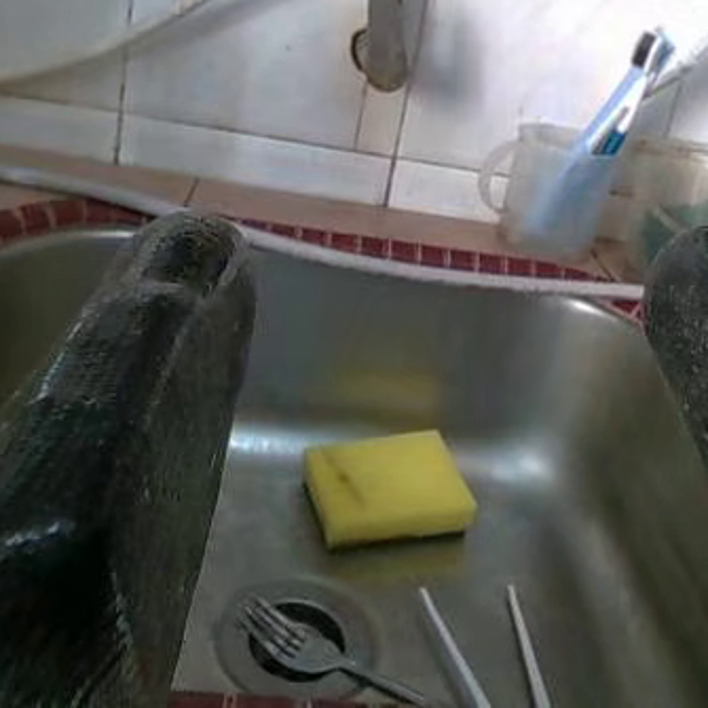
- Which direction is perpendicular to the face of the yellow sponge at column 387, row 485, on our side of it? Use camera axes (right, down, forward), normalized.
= (0.14, -0.72, -0.68)
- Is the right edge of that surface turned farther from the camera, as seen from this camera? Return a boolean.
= True
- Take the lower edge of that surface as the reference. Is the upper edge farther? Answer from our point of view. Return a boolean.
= True
